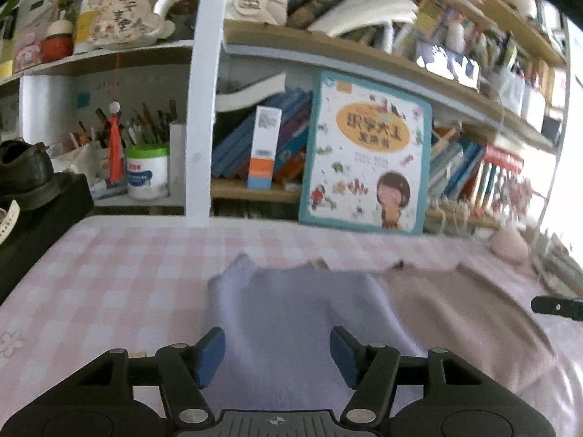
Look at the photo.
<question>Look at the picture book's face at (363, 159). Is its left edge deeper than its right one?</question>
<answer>No.</answer>
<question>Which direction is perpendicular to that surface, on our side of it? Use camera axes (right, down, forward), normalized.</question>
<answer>x=0.14, y=0.03, z=-0.99</answer>
